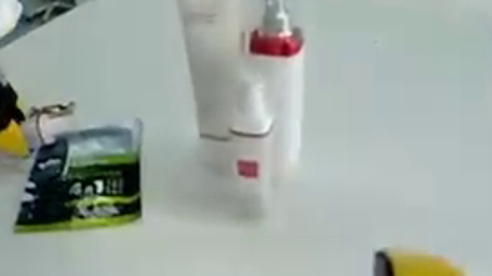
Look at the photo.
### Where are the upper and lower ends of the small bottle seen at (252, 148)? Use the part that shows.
(250, 78) and (252, 217)

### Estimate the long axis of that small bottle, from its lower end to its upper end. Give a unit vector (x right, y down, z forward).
x=-0.03, y=-0.87, z=-0.50

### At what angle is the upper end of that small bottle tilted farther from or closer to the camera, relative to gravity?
Farther by 6 degrees.

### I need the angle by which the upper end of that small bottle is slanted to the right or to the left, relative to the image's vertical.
Left by 1 degree.

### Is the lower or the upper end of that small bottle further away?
Lower.

